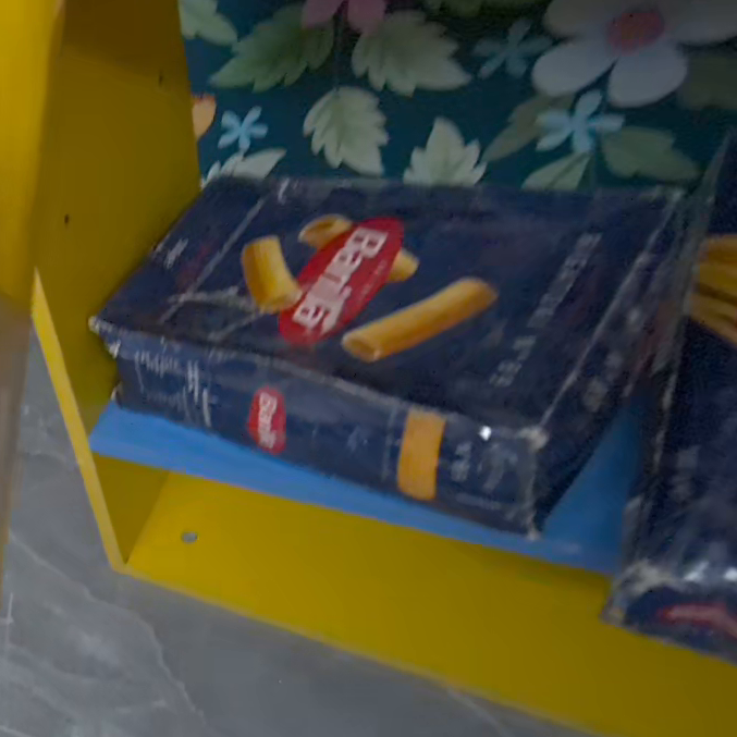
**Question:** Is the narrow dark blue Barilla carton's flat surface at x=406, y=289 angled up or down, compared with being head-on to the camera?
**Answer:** Up

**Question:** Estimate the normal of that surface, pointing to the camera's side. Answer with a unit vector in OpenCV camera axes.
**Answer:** x=-0.04, y=-0.70, z=-0.71

